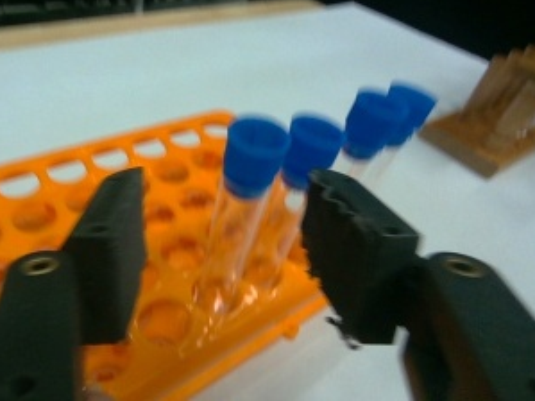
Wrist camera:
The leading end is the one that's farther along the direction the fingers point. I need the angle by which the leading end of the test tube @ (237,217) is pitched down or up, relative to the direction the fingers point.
Down by 64 degrees.
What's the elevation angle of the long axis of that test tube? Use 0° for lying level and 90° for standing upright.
88 degrees.
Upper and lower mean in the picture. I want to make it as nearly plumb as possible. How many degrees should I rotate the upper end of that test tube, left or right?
Turn it right by 1 degree.
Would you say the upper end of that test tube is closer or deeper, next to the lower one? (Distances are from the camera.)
Closer.
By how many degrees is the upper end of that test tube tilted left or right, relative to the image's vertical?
Right by 16 degrees.
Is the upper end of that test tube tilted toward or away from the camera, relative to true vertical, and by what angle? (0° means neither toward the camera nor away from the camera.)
Toward by 2 degrees.
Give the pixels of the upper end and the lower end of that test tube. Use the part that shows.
(264,118) and (208,318)
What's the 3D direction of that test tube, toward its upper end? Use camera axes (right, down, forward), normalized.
x=0.24, y=-0.69, z=-0.68
